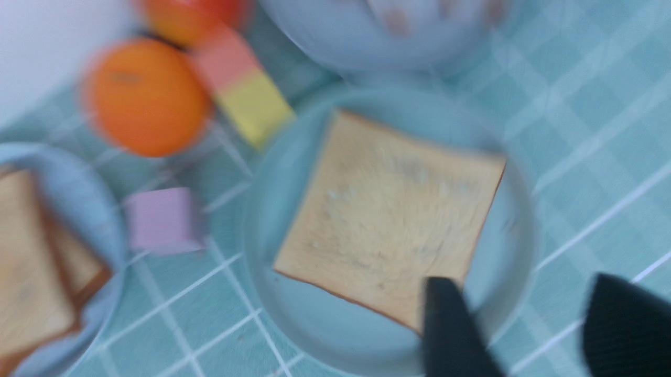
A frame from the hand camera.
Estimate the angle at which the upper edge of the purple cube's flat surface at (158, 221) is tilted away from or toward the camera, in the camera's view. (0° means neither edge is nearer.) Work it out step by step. Normal (right, down, forward): [-0.05, -0.19, -0.98]
Result: Away from the camera by 8 deg
